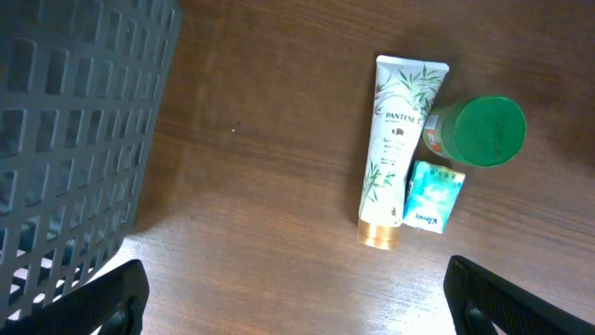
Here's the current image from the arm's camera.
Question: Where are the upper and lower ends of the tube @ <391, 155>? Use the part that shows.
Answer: <411, 58> and <371, 246>

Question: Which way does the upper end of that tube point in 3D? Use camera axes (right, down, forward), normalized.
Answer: [0.20, -0.98, -0.05]

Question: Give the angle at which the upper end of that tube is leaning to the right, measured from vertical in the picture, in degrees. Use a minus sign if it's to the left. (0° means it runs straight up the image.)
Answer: 12

